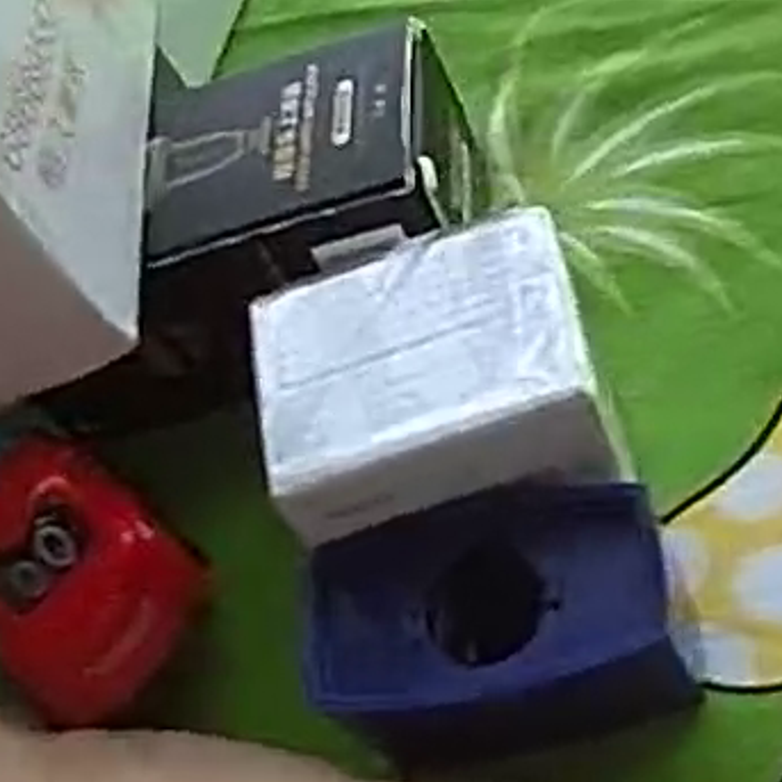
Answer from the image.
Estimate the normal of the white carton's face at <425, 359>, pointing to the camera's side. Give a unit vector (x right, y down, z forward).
x=-0.32, y=-0.54, z=-0.78
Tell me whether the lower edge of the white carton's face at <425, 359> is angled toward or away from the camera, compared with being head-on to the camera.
Toward.
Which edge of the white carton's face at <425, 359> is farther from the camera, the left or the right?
Left.
